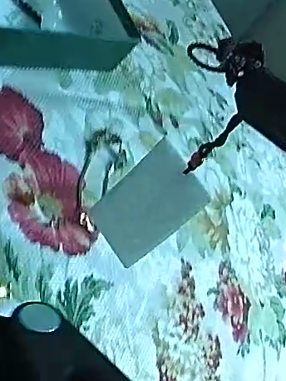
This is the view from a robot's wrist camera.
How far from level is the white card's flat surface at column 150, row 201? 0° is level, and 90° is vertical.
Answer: 69°
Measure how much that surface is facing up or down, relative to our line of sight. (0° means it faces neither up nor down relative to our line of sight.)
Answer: down by 22°
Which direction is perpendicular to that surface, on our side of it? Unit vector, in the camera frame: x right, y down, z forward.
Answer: (-0.07, 0.35, -0.93)
